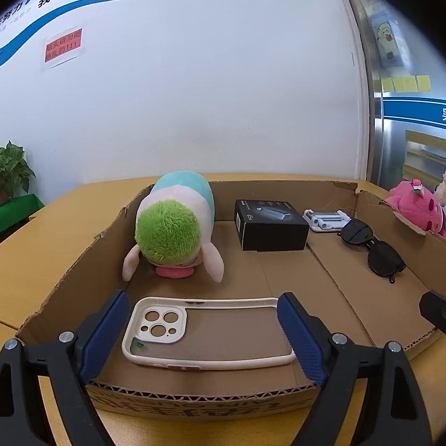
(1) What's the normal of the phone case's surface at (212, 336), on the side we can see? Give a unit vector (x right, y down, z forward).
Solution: [0.02, -0.90, -0.43]
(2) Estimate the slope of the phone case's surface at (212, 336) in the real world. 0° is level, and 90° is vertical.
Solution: 2 degrees
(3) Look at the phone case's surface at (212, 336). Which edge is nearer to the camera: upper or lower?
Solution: the lower edge
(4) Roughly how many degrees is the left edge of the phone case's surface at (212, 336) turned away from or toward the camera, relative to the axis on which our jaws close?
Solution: 2 degrees away from the camera
